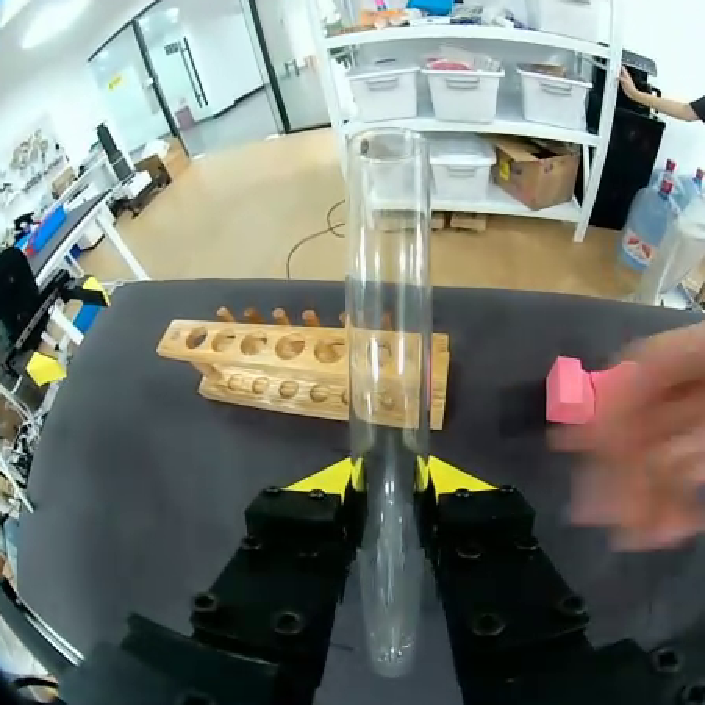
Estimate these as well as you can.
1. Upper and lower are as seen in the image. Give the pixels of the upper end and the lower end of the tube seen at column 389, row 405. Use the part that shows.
column 390, row 128 and column 393, row 676
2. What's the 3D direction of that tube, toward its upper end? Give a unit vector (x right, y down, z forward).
x=0.00, y=-1.00, z=0.03
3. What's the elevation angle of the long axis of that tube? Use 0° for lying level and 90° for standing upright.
30°
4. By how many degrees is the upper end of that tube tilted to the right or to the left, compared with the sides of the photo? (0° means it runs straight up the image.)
0°
